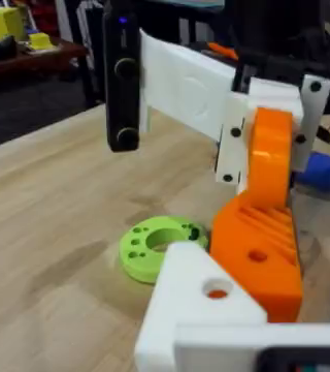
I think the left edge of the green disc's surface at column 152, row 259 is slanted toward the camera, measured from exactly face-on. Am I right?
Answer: No.
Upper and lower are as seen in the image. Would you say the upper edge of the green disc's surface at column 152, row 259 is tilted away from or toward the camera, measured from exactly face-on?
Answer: Away.
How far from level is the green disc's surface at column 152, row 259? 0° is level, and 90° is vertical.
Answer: 0°.
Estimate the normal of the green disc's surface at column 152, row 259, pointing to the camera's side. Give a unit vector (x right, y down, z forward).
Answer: x=-0.09, y=-0.84, z=-0.54
